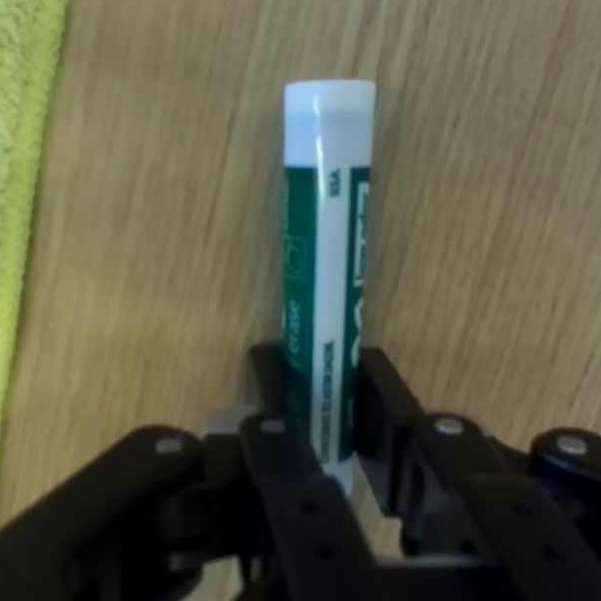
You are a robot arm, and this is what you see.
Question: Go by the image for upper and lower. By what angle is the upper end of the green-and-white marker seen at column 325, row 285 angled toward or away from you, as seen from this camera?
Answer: 12° toward

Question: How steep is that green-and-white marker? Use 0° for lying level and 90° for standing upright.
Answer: 1°

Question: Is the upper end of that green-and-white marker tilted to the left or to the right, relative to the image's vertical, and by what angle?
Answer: 2° right

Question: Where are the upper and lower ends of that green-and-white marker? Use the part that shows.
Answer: column 331, row 79 and column 319, row 489

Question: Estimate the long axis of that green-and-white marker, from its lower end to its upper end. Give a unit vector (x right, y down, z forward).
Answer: x=0.02, y=-0.98, z=-0.22

